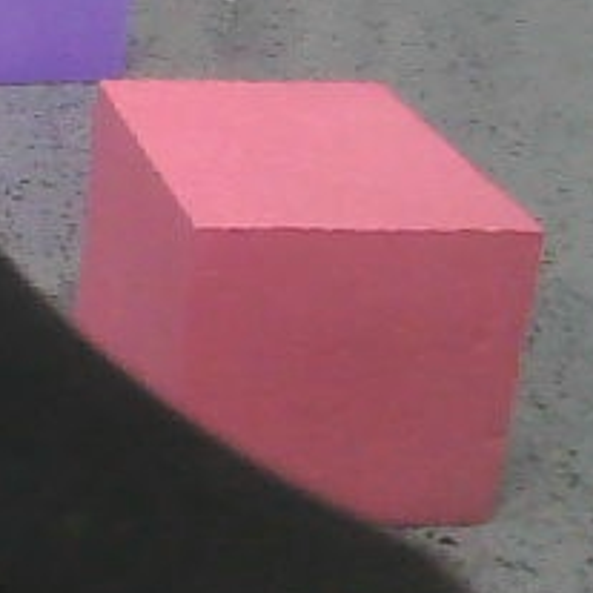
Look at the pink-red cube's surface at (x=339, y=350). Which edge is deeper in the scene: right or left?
right
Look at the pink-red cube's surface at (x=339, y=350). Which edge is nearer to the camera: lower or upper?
upper
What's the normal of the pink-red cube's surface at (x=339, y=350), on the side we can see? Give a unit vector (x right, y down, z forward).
x=0.34, y=0.52, z=-0.79
